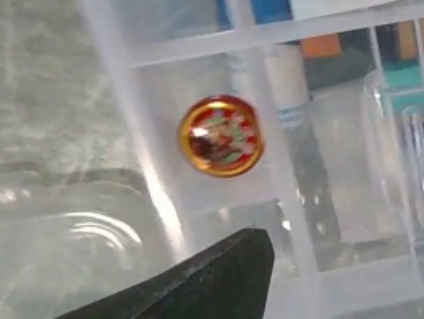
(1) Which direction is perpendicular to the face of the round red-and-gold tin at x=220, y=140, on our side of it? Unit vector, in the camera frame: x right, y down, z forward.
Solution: [-0.11, 0.29, -0.95]
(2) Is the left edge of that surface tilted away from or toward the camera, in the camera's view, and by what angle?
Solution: 6 degrees away
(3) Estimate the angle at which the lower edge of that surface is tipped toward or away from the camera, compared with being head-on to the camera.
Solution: 15 degrees away
